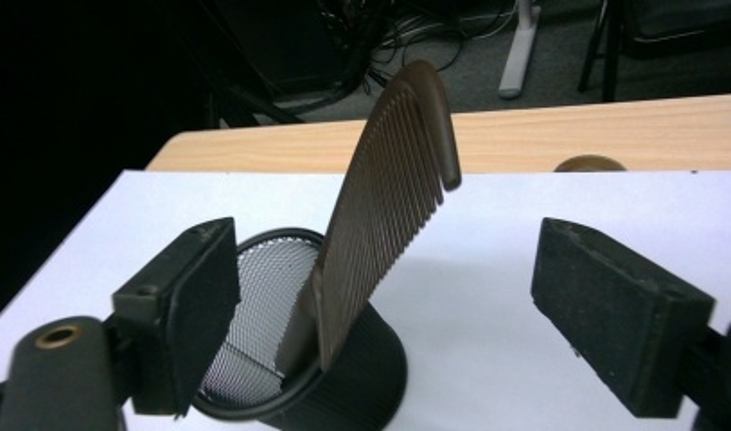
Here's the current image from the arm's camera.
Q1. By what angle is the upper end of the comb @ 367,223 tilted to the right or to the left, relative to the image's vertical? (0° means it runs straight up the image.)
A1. 26° to the right

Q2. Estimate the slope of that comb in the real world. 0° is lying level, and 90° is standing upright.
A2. 52°

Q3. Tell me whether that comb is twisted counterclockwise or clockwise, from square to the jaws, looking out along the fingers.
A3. clockwise

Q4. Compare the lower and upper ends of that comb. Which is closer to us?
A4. the upper end

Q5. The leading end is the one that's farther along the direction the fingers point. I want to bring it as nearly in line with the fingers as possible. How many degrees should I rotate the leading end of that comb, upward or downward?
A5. turn it 61° upward

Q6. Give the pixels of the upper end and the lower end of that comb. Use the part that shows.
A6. 441,69 and 293,378

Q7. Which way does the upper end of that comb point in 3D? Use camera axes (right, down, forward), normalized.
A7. (0.30, -0.66, -0.69)

